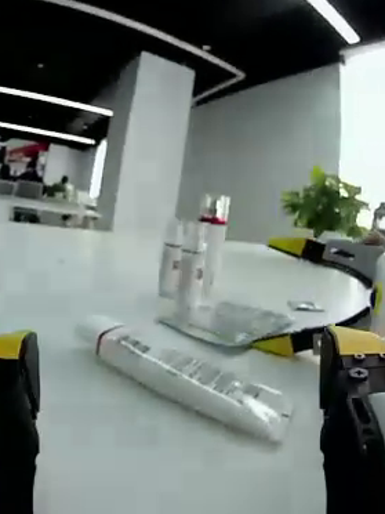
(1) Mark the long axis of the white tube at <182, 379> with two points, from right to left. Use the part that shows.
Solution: <291, 420> and <80, 323>
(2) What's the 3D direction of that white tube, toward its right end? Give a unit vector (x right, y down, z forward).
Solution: [0.88, 0.29, -0.37]
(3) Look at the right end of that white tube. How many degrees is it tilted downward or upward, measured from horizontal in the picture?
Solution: 25 deg down
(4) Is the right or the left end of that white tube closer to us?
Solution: right
